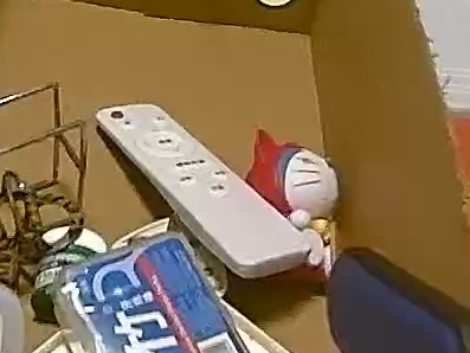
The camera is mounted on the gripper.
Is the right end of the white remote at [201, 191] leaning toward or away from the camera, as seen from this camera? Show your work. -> Ends: right [293, 281]; left [108, 100]
Axis, left to right (right, down, forward): x=0.55, y=0.49, z=-0.68
Result: Toward
